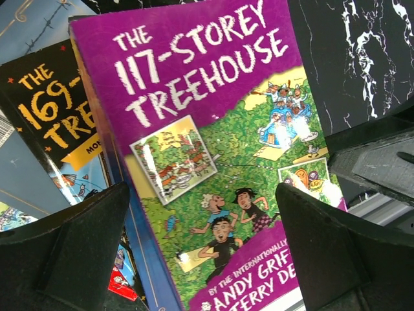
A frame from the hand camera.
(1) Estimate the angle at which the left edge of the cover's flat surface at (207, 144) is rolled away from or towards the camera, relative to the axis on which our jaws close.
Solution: towards the camera by 20°
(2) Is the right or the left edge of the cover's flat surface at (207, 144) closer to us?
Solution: the left edge
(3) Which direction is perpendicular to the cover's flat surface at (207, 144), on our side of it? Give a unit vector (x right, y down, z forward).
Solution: x=0.34, y=0.03, z=-0.94
